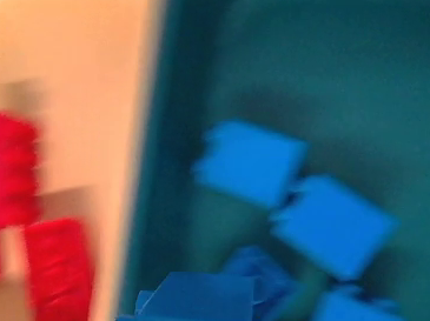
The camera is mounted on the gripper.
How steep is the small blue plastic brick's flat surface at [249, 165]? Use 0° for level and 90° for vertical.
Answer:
0°.
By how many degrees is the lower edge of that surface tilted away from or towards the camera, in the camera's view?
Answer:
8° towards.
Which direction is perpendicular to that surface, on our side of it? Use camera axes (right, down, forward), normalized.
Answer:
[-0.19, -0.15, -0.97]
